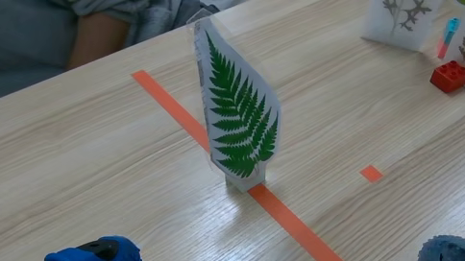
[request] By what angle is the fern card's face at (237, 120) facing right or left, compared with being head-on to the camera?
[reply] right by 30 deg
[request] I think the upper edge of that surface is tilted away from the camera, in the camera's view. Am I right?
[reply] no
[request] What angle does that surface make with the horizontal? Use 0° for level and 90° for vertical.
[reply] 69 deg
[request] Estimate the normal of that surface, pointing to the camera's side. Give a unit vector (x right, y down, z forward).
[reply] [0.48, 0.25, -0.84]
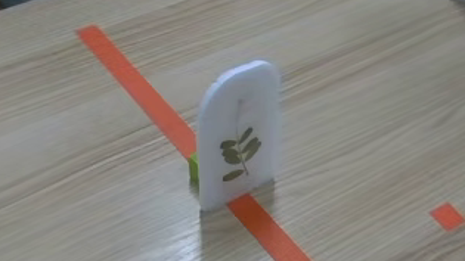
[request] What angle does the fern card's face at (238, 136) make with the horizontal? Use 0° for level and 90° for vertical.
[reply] 88 deg
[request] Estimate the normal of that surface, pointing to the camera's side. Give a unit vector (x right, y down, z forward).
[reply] [0.59, 0.51, -0.63]
